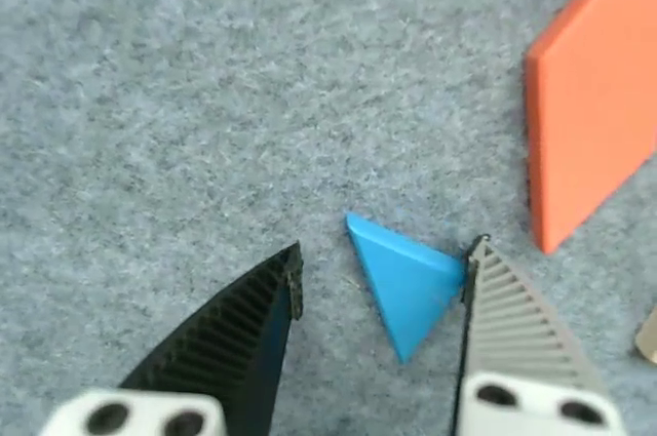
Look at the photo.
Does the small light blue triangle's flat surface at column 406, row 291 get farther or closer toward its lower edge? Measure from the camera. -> Farther.
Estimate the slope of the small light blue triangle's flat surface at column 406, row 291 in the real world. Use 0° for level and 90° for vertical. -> 2°.
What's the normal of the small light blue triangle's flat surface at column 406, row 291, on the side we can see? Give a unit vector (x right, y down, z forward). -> x=-0.04, y=0.47, z=-0.88
